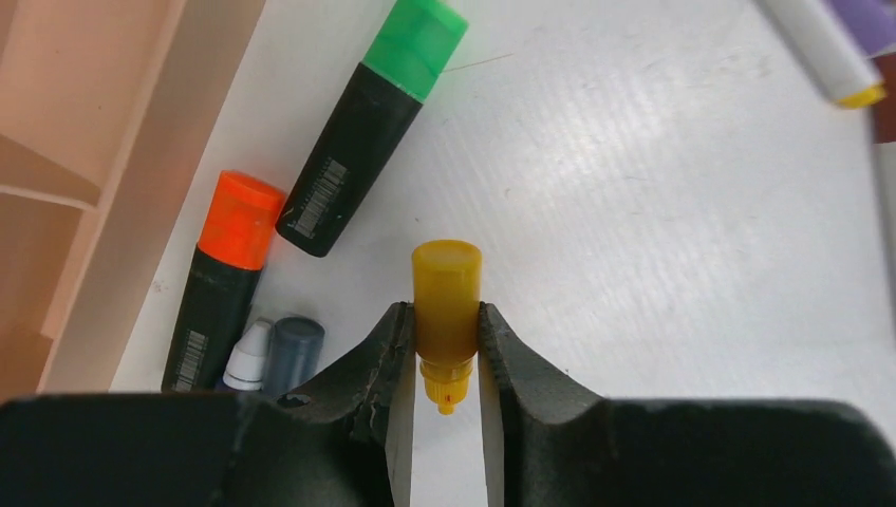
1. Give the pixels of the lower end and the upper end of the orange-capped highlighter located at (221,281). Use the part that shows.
(188,393) and (253,177)
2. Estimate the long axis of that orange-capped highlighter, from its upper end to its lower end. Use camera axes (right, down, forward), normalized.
[-0.38, 0.89, 0.23]
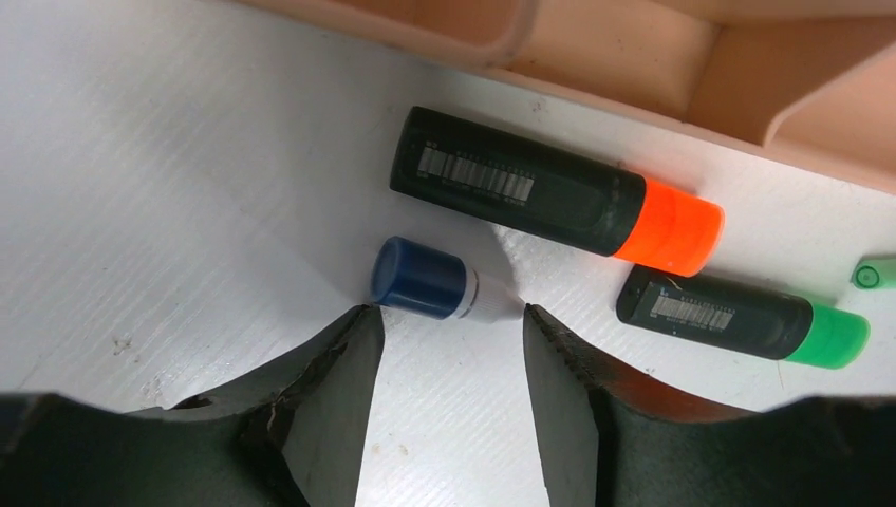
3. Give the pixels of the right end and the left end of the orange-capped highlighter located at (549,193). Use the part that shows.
(717,242) and (396,149)
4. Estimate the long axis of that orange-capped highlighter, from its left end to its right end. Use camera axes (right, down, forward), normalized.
[0.95, 0.23, 0.20]
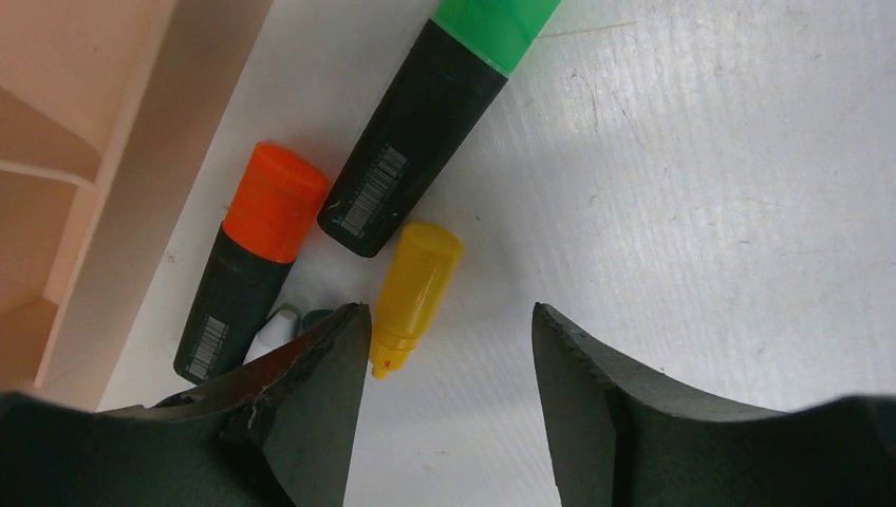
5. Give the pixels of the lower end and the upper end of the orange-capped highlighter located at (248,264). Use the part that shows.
(192,382) and (300,156)
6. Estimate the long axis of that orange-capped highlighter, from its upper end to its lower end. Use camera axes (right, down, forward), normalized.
[-0.53, 0.77, 0.37]
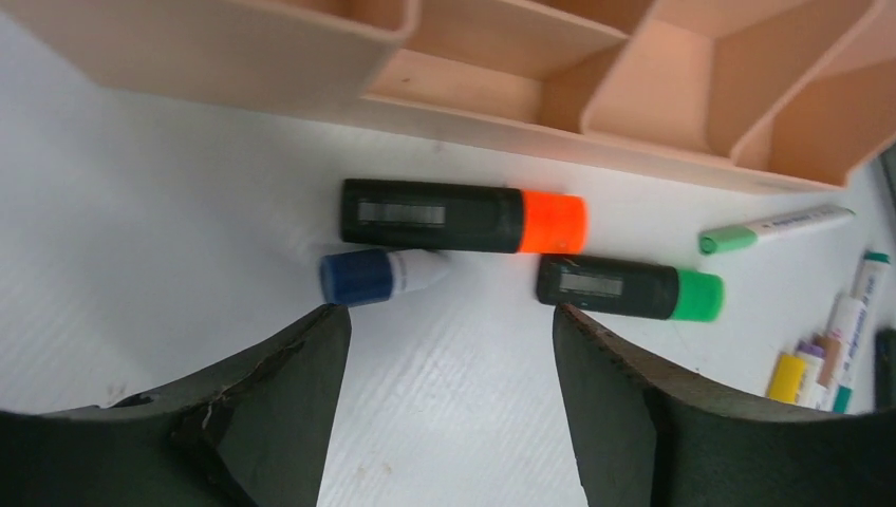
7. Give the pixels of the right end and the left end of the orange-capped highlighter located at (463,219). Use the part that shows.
(587,229) and (341,209)
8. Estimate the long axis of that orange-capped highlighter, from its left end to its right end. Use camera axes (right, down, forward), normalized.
[0.95, 0.05, 0.31]
